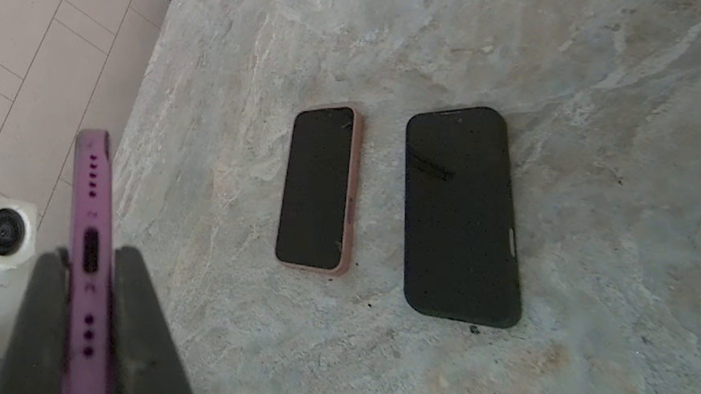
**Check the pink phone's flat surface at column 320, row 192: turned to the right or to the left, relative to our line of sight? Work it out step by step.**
Normal (right, down, forward): [-0.52, -0.34, -0.78]
Result: Left

